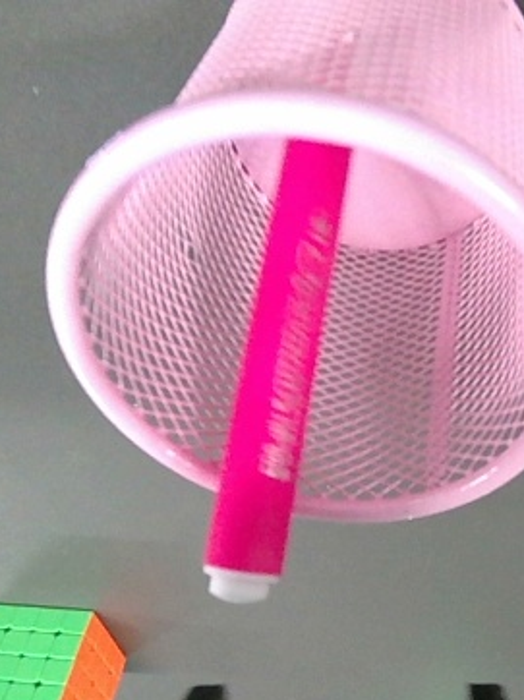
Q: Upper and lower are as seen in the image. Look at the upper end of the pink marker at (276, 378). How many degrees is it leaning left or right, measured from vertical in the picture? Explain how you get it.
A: Ends: upper (321, 141); lower (234, 602)
Result: Right by 11°
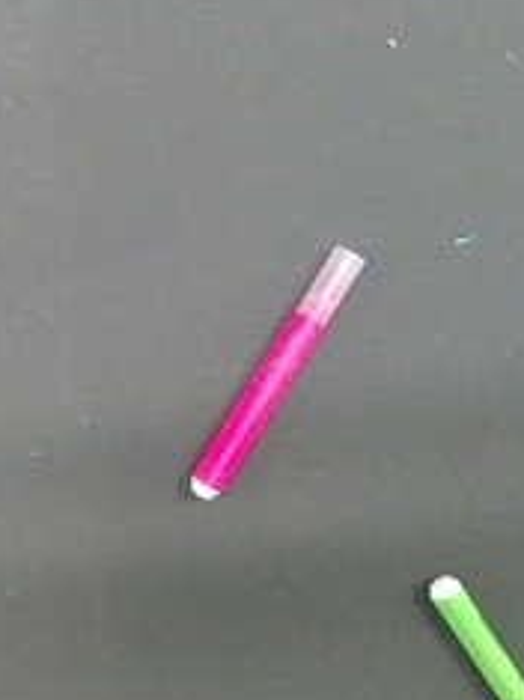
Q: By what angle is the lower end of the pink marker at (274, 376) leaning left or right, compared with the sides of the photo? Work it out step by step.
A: Ends: lower (198, 496); upper (353, 251)
Result: Left by 32°
